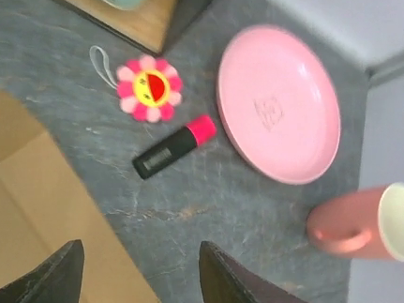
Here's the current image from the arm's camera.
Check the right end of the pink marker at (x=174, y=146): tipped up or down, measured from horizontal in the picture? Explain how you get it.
Ends: right (x=213, y=121); left (x=137, y=171)
Result: up

